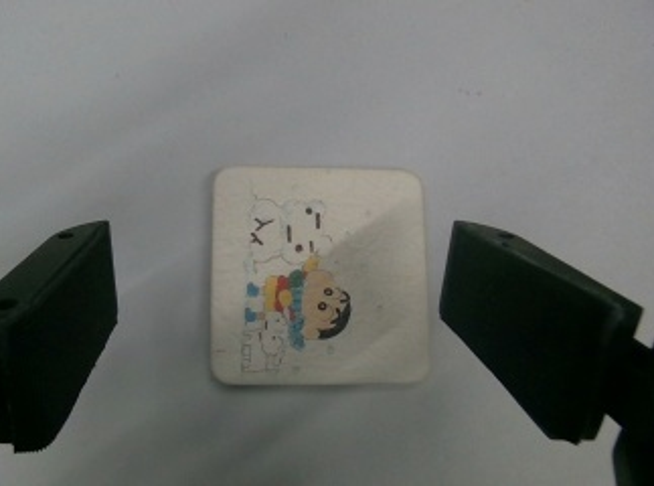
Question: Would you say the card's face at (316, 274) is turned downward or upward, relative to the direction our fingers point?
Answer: up

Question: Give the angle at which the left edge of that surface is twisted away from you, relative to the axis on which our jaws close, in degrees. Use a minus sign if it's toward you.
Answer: -4

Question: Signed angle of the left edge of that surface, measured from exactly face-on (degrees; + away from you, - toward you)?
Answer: -12

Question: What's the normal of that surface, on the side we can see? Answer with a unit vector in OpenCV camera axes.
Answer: x=0.23, y=-0.15, z=-0.96

